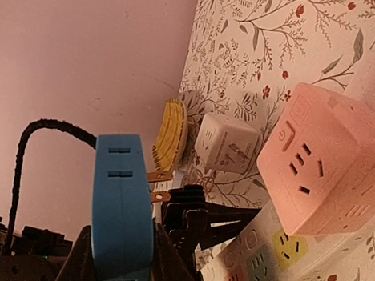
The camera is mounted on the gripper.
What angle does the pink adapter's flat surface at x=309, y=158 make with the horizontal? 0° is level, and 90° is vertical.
2 deg
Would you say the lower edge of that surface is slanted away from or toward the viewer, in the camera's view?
Toward the viewer
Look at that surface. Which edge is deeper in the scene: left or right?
The left edge
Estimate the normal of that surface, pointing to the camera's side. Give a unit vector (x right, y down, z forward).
x=-0.91, y=-0.21, z=-0.35
